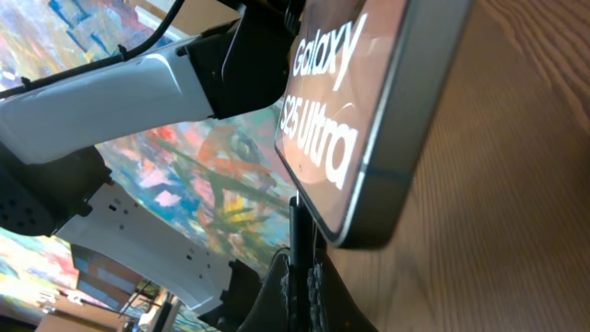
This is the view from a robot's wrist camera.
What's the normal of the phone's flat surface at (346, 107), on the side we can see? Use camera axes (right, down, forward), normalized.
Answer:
x=-0.95, y=-0.18, z=-0.25
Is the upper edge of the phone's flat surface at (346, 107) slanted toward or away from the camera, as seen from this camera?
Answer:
away from the camera
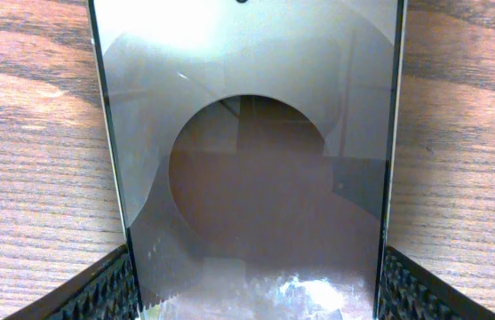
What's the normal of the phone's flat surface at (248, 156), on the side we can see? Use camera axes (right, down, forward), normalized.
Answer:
x=-0.05, y=0.25, z=-0.97
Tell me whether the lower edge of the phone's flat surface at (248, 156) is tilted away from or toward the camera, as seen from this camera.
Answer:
away from the camera
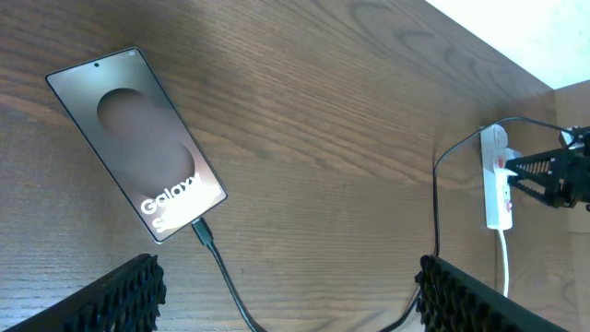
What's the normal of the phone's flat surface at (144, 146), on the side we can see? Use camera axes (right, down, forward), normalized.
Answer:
x=0.53, y=-0.10, z=-0.84
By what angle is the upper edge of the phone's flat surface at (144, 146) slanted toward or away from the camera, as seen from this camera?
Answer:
9° away from the camera
